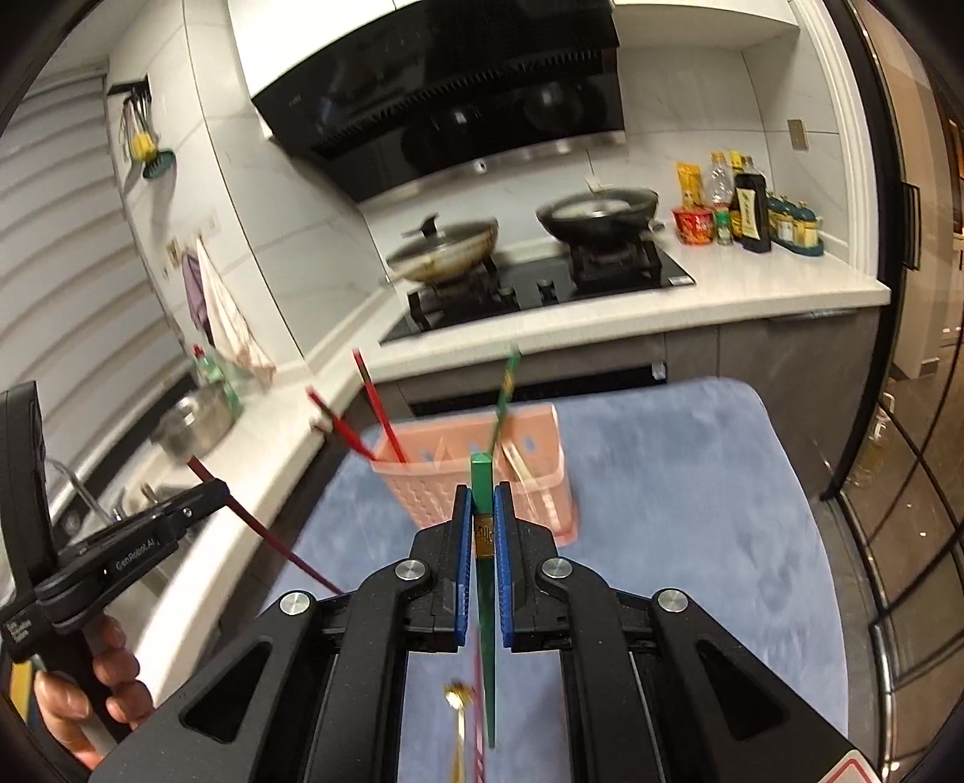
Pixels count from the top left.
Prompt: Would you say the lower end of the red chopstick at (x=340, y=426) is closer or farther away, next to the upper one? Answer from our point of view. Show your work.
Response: Ends: lower (x=374, y=462); upper (x=307, y=388)
Axis, upper to lower (right, down, forward): x=0.48, y=0.73, z=0.48
Result: farther away

